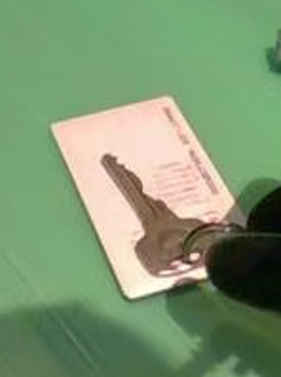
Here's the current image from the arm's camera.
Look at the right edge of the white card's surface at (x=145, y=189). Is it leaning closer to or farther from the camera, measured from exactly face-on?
Farther.
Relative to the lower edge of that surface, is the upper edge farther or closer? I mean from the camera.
Farther.
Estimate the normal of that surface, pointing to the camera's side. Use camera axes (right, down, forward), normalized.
(0.11, -0.61, -0.78)
